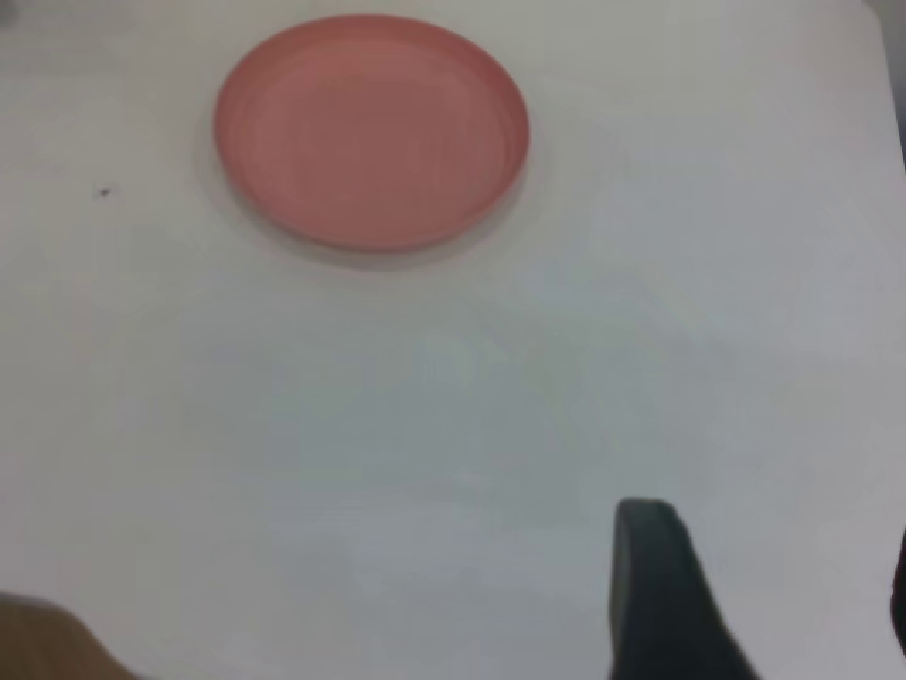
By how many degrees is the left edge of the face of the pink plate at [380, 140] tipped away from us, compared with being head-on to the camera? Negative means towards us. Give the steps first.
Normal (right, down, forward): x=0.08, y=-0.52, z=-0.85
Result: -1
